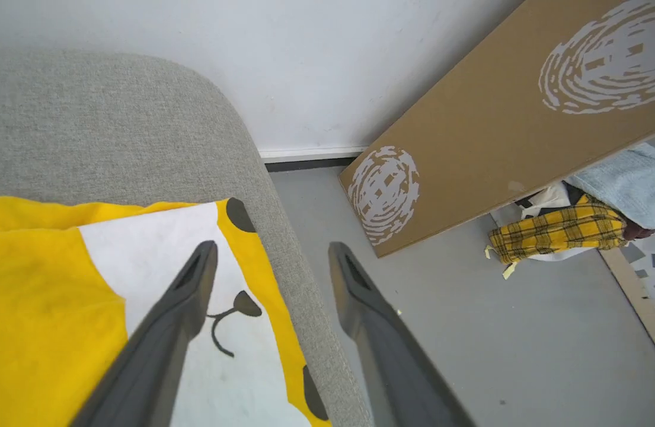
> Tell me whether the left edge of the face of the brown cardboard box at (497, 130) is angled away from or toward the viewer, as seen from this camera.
Away.
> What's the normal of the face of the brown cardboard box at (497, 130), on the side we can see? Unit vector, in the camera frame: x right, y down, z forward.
[-0.71, 0.15, -0.69]
